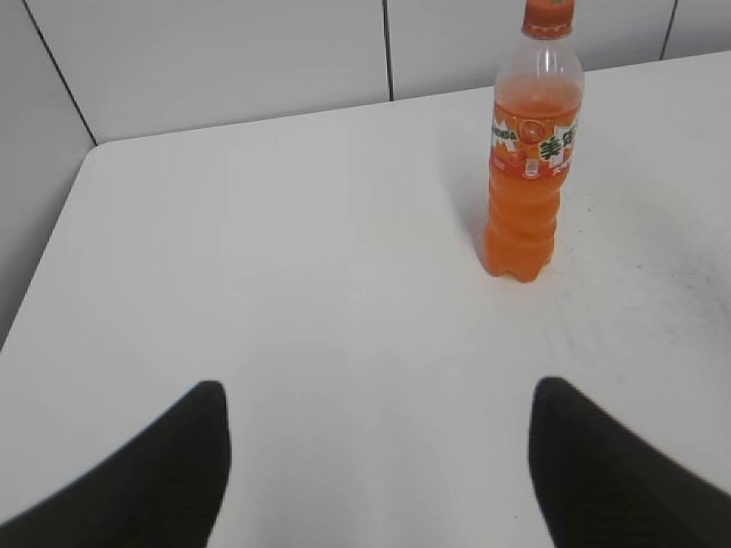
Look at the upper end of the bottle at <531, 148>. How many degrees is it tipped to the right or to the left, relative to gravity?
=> 0°.
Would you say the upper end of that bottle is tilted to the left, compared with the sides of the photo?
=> No.
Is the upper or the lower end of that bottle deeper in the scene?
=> The lower end.
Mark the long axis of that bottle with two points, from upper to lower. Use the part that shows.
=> <553, 0> and <512, 280>
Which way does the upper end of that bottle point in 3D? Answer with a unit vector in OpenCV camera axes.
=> [-0.08, -0.70, -0.71]
